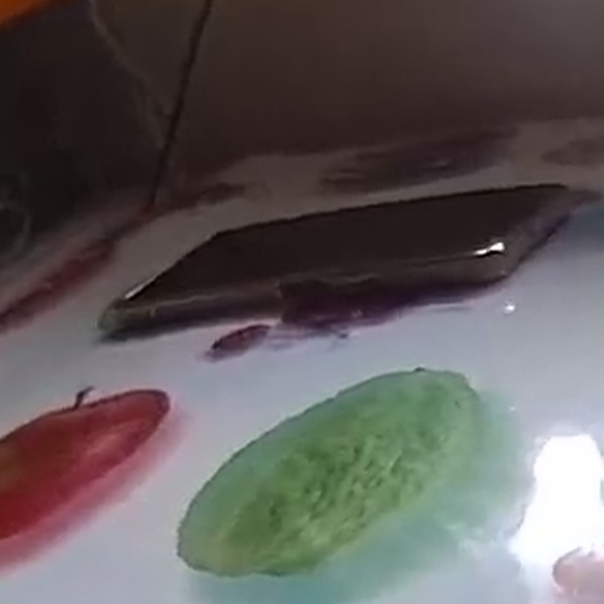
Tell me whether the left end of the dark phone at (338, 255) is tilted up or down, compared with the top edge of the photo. Down.
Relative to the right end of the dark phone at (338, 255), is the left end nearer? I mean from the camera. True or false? False.
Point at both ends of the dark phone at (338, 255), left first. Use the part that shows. (98, 312) and (582, 218)
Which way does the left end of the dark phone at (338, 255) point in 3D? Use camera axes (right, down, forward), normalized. [-0.86, 0.14, 0.49]
